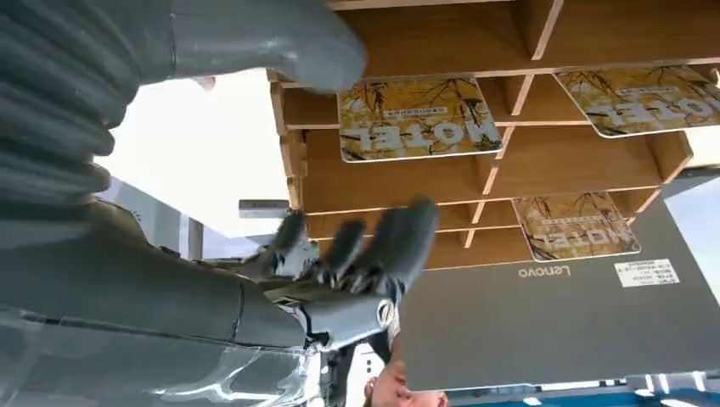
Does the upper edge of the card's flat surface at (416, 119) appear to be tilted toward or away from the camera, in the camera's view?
Away from the camera
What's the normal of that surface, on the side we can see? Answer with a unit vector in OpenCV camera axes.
(-0.03, -0.57, -0.82)
